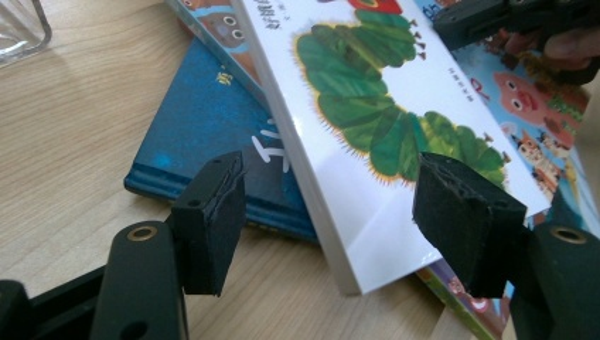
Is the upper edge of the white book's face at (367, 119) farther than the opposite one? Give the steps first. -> Normal (right, down, forward): [0.33, -0.41, -0.85]
Result: Yep.
